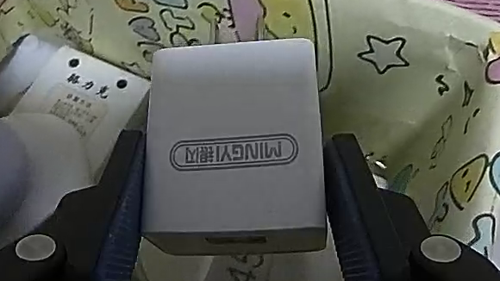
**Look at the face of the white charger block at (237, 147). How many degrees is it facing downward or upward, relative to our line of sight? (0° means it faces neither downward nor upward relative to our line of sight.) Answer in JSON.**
{"direction": "up", "degrees": 19}

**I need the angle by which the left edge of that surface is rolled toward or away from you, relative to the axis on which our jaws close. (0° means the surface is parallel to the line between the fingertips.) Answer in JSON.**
{"direction": "away", "degrees": 7}

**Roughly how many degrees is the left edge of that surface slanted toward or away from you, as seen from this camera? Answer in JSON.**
{"direction": "away", "degrees": 7}

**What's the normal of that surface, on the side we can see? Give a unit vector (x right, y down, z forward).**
x=-0.09, y=-0.34, z=-0.94

